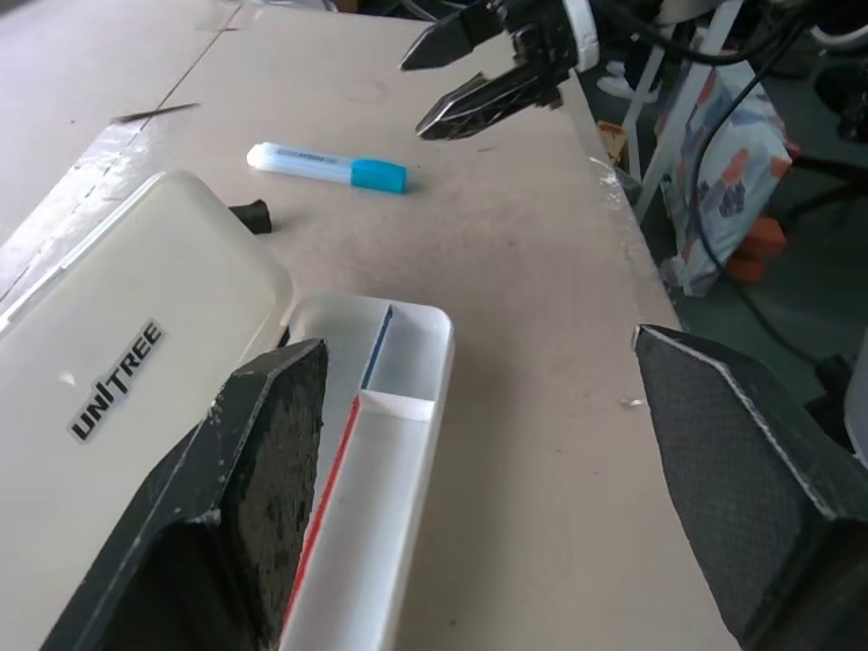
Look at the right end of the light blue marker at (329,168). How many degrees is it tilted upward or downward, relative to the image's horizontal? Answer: 9° down
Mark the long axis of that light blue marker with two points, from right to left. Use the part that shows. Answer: (406,180) and (247,154)
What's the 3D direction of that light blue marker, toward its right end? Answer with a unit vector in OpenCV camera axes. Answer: (0.98, 0.18, -0.07)
